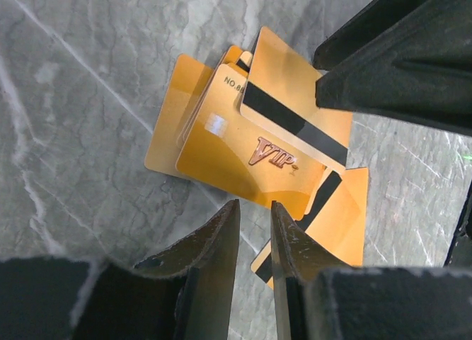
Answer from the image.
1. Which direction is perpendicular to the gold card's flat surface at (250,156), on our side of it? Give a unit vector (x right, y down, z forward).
x=0.50, y=0.15, z=-0.85
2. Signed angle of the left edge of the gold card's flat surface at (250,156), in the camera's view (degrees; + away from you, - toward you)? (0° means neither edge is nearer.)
-33
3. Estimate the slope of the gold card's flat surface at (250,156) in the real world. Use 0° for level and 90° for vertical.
1 degree
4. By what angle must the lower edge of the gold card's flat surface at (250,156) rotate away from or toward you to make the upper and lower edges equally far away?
turn it 8 degrees toward me
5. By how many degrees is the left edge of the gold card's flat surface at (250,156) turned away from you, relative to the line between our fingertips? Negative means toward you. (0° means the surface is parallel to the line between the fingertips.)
-36
